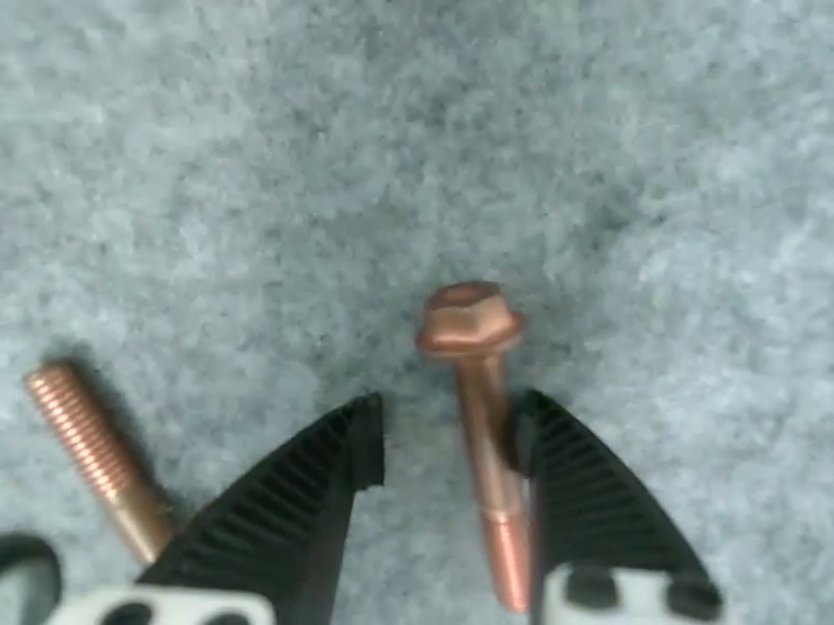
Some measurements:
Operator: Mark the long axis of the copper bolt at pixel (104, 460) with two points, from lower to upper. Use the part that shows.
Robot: (162, 554) and (45, 365)
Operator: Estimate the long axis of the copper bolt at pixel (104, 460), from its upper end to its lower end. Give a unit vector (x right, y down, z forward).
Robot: [0.42, 0.89, 0.19]
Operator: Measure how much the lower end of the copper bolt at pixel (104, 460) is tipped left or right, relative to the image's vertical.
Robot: 32° right
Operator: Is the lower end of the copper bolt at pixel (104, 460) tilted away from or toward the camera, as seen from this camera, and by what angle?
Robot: 10° away
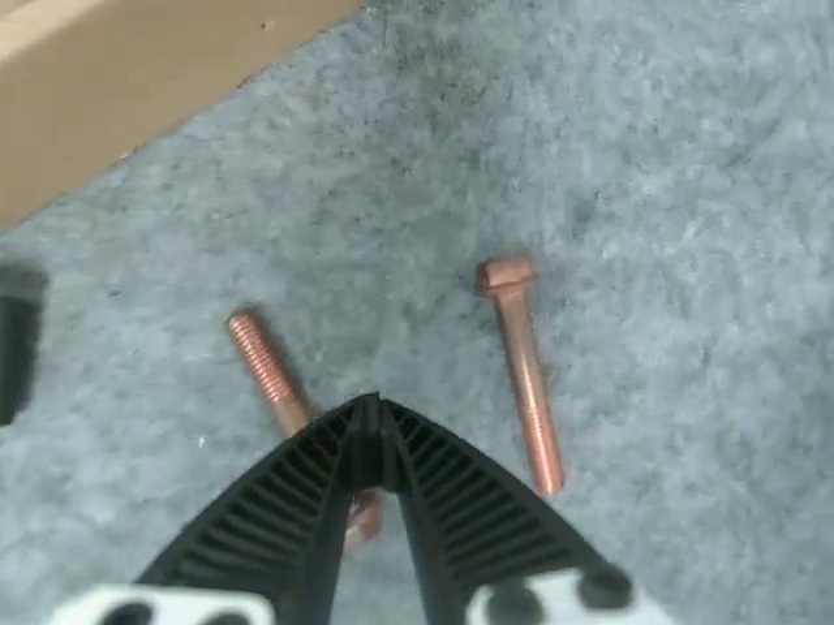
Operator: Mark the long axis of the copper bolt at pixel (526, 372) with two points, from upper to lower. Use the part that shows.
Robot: (500, 258) and (553, 493)
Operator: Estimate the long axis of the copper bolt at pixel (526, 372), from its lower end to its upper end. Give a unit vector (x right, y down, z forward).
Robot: [-0.23, -0.96, -0.13]
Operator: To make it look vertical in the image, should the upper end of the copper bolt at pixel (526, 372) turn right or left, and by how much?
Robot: turn it 13° right
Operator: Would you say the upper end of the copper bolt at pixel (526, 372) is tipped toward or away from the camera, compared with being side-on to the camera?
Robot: toward
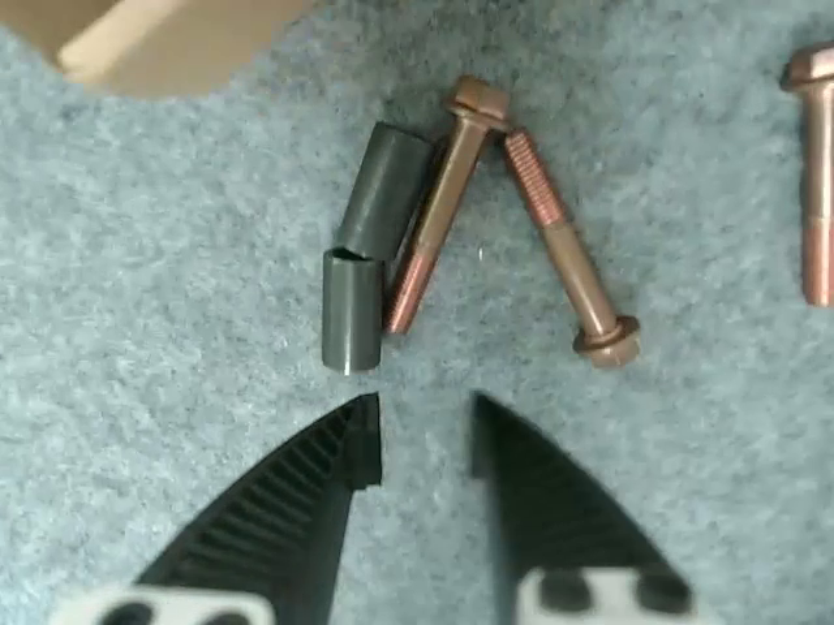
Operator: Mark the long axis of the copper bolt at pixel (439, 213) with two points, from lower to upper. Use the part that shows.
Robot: (392, 333) and (490, 83)
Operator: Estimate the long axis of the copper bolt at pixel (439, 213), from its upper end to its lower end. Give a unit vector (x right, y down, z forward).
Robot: [-0.34, 0.85, 0.41]
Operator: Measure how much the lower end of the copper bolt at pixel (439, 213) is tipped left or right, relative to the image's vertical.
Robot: 21° left
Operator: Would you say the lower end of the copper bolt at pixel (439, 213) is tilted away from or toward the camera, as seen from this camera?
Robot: away
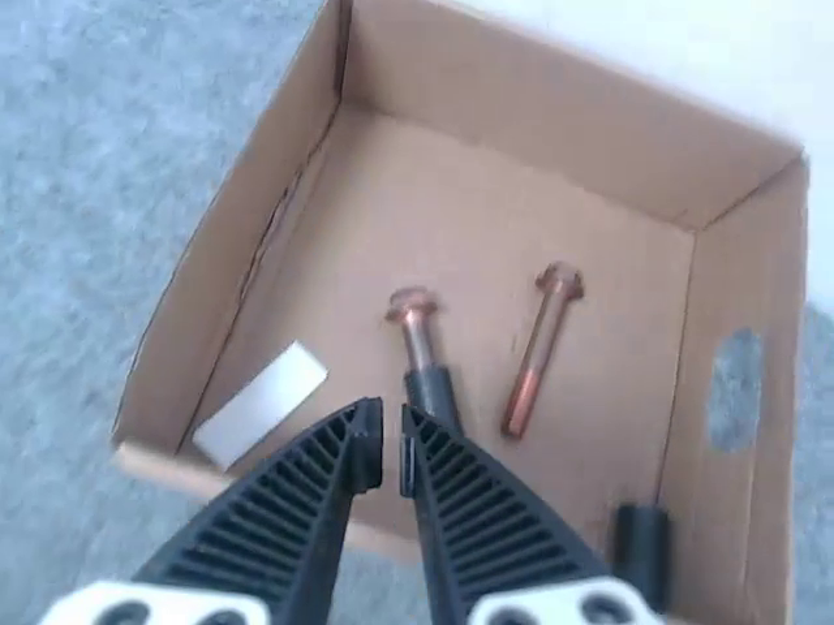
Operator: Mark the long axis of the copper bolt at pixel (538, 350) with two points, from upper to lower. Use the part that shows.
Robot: (568, 264) and (509, 436)
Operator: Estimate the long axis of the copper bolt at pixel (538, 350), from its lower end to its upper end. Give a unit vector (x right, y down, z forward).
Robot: [0.36, -0.91, 0.21]
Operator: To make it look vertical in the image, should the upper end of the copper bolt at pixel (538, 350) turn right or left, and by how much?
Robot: turn it 19° left
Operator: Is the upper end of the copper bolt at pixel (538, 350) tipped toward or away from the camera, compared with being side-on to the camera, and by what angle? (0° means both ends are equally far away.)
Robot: 13° away
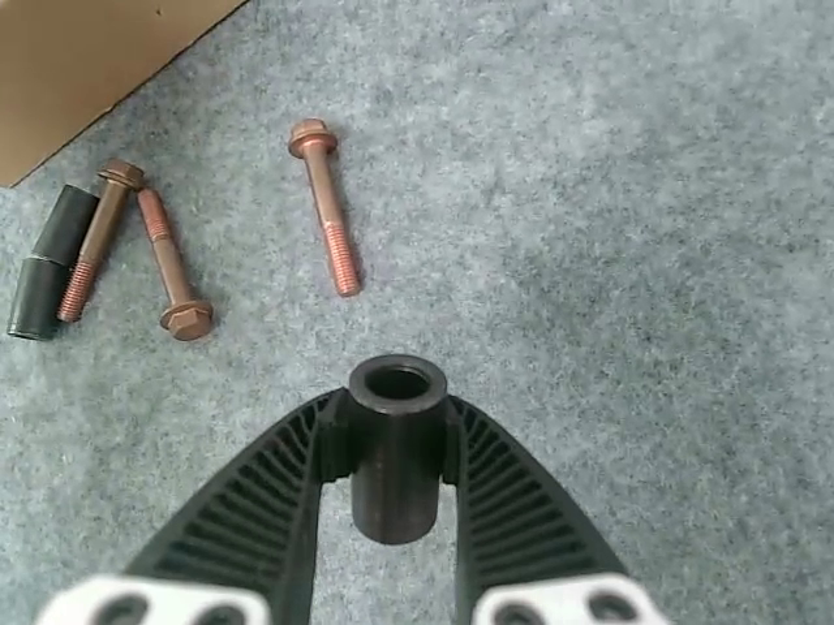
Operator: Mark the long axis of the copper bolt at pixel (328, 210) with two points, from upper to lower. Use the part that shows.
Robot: (306, 119) and (350, 296)
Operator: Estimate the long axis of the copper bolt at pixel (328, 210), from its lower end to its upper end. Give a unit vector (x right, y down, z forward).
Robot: [-0.26, -0.94, 0.22]
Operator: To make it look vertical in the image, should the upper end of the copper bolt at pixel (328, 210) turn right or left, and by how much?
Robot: turn it 14° right
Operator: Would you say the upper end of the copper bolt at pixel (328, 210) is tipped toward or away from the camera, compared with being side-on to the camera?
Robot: away
